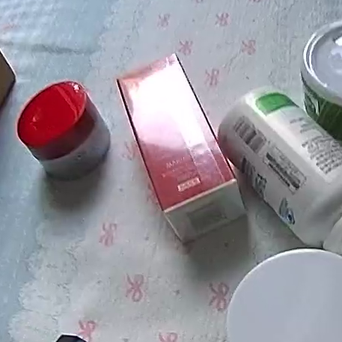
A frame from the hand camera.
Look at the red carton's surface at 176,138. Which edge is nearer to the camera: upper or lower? the lower edge
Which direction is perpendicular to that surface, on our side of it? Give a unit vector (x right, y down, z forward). x=-0.27, y=-0.50, z=-0.83
